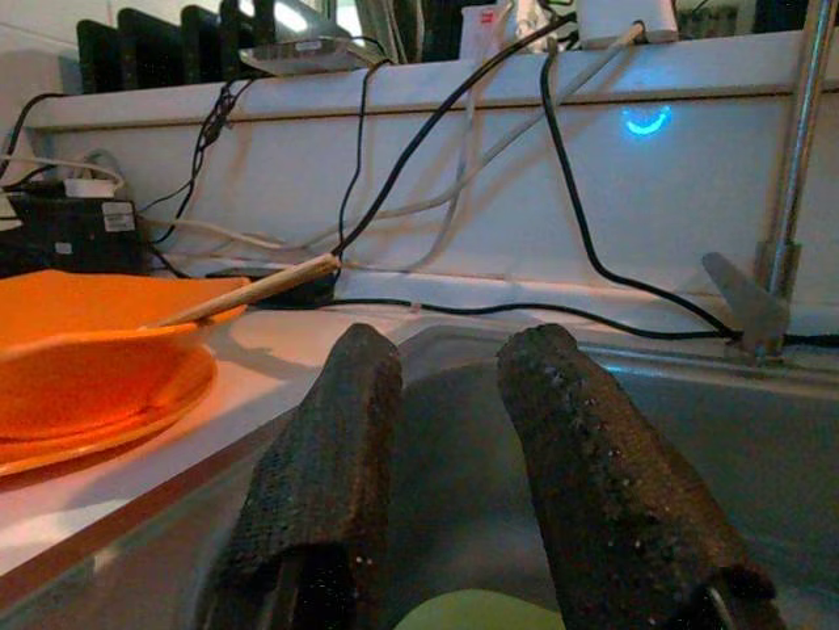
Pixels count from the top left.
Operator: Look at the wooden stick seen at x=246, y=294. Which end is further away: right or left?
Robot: left
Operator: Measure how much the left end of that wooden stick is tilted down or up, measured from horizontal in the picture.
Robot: down by 21°
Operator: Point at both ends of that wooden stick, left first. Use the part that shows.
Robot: x=145, y=332 and x=338, y=259
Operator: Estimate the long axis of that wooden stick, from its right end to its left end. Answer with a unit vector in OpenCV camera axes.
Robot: x=-0.90, y=0.29, z=0.31
